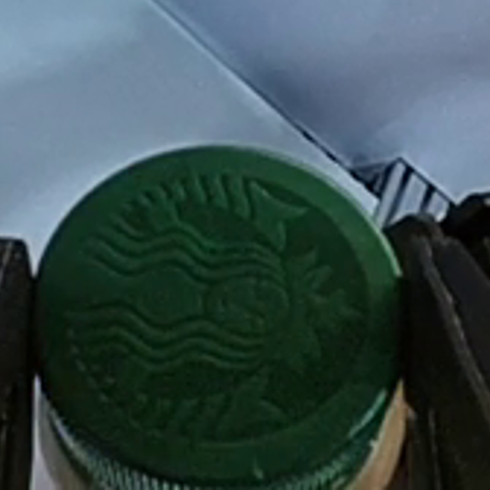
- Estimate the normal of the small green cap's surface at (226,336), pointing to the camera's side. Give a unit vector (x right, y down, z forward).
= (0.01, -0.13, -0.99)
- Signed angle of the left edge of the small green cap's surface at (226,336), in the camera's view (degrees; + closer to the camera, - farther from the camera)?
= 0
